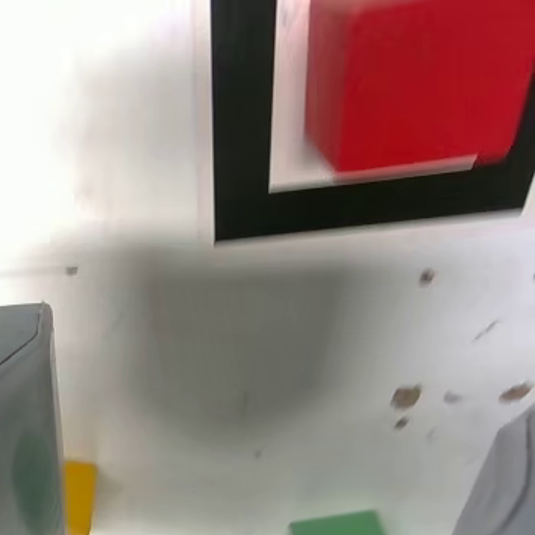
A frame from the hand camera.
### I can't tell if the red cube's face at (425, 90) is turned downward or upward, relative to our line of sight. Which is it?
down

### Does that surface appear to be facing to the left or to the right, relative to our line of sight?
right

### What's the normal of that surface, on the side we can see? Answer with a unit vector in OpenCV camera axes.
x=0.13, y=0.47, z=-0.87

